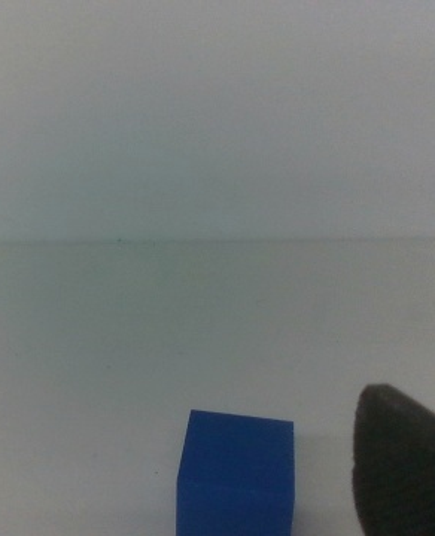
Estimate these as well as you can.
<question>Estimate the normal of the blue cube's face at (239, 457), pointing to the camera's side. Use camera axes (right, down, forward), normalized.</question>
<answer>(0.05, -0.89, -0.45)</answer>
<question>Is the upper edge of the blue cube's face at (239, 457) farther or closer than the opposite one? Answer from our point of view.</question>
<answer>Farther</answer>
